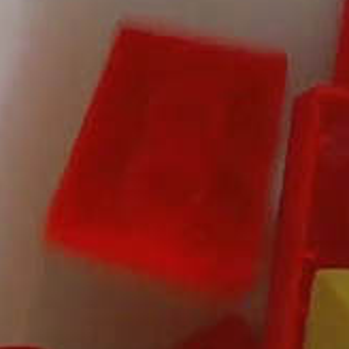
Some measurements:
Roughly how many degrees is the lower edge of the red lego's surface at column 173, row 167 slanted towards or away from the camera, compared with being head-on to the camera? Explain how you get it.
Normal (right, down, forward): x=-0.12, y=-0.11, z=-0.99
Result: 7° towards the camera
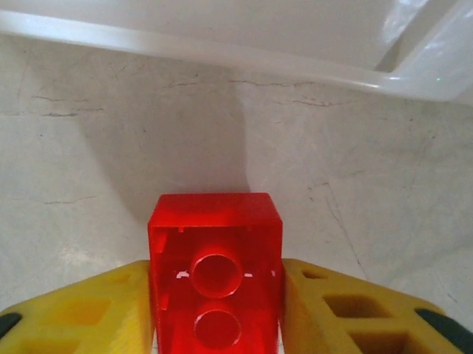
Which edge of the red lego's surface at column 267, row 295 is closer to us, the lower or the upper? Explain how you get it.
Normal (right, down, forward): x=0.07, y=0.20, z=-0.98
Result: the upper edge
